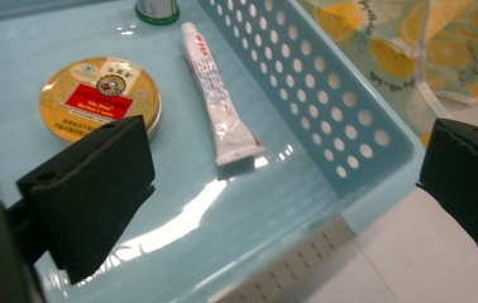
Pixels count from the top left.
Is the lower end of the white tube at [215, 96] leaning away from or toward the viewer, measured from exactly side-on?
toward the viewer
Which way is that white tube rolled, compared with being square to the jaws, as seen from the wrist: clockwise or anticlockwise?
anticlockwise
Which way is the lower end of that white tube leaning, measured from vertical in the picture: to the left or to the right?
to the right
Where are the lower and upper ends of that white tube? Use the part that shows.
[241, 160] and [186, 23]
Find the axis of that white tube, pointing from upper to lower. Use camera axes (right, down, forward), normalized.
[0.35, 0.87, -0.34]
